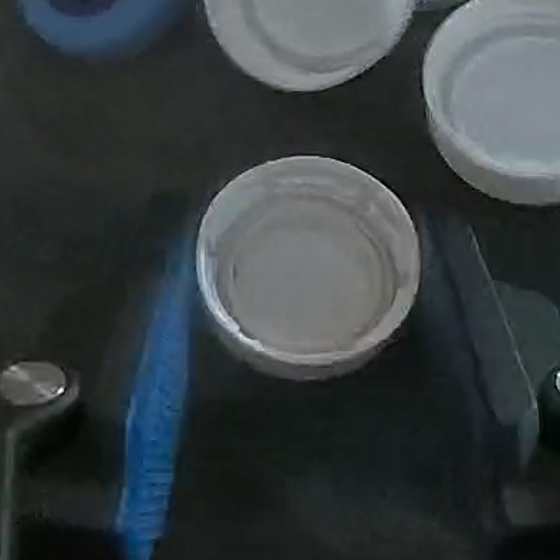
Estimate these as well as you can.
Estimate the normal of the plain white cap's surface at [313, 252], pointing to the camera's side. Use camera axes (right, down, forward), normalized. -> x=-0.17, y=-0.14, z=-0.98
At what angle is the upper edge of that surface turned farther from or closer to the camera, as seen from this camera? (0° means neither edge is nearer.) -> Farther by 10 degrees.
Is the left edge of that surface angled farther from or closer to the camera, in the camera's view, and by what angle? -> Farther by 8 degrees.
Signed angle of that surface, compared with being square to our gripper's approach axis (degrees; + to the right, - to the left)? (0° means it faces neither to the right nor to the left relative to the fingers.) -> -12
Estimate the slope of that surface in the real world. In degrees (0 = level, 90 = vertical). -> 7 degrees.
